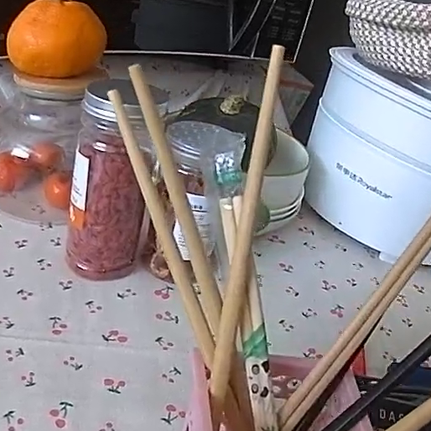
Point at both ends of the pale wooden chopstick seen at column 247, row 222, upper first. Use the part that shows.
column 278, row 44 and column 215, row 403
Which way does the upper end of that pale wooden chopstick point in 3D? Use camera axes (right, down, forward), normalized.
[0.16, -0.98, -0.12]
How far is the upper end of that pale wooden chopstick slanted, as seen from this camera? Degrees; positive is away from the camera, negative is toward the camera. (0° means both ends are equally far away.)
-8
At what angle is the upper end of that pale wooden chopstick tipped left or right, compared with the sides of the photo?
10° right
